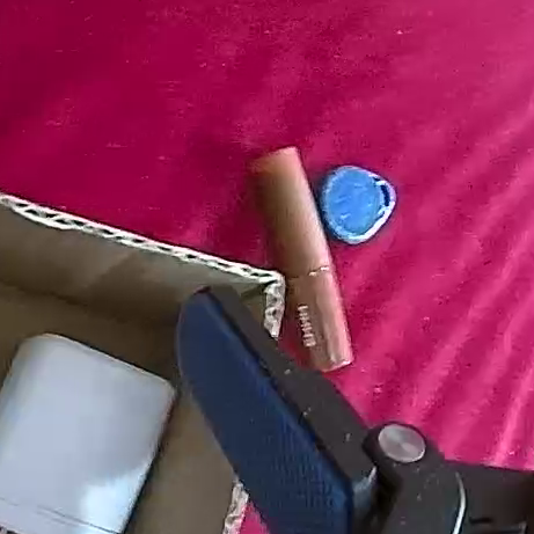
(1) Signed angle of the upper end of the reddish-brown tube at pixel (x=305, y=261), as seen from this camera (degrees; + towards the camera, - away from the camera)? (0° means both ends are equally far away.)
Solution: 0
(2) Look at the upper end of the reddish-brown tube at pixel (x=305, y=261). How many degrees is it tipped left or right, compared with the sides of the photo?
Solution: left by 16°
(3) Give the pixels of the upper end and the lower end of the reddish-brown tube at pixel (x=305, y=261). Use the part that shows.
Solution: (x=270, y=153) and (x=334, y=370)
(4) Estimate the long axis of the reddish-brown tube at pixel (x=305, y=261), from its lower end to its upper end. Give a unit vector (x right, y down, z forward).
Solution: [-0.31, -0.95, 0.01]
